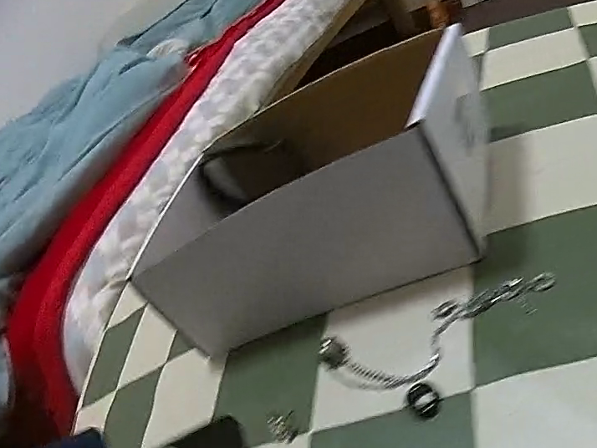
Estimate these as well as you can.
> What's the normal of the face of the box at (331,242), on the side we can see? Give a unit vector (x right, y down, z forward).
(-0.24, 0.64, -0.73)
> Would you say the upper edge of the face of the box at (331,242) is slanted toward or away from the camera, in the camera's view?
Toward the camera.
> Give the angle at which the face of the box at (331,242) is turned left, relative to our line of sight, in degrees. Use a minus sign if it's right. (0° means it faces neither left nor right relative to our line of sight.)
14
